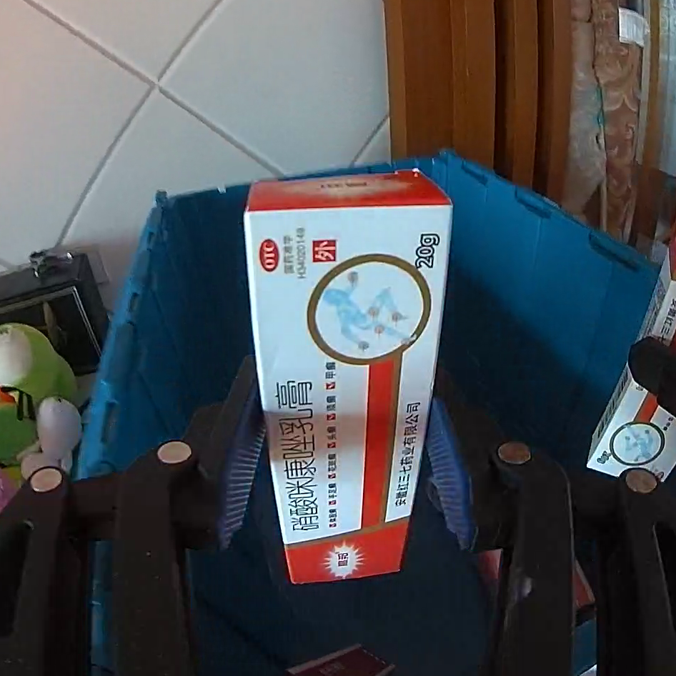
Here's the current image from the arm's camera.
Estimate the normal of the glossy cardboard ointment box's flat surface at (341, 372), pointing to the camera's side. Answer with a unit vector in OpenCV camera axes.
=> [0.11, 0.50, -0.86]
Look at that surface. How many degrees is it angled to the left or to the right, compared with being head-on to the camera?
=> 8° to the right
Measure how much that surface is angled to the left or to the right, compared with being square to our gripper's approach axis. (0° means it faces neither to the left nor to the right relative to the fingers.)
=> 6° to the right
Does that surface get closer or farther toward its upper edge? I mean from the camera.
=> Closer
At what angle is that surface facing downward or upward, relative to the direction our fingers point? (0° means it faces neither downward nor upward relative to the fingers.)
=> 4° downward
